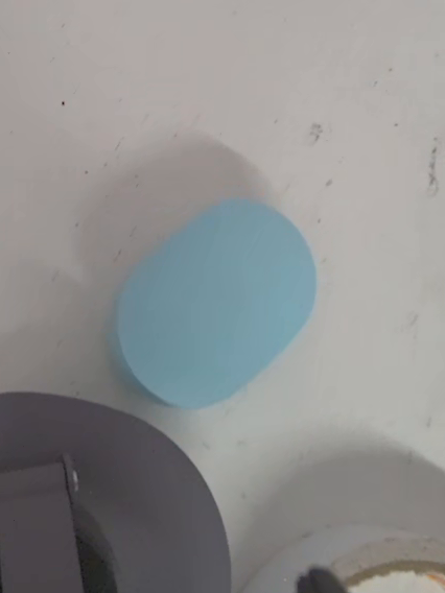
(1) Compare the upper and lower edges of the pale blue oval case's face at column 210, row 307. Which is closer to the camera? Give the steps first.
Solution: Normal (right, down, forward): x=0.33, y=-0.17, z=-0.93
Result: the lower edge
